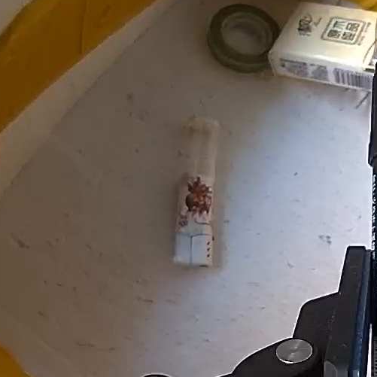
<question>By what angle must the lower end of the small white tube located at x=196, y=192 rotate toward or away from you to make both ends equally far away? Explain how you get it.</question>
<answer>Ends: lower x=193, y=266; upper x=202, y=118
Axis, upper to lower (right, down, forward): (-0.07, 0.91, -0.40)
Result: turn it 24° away from me</answer>
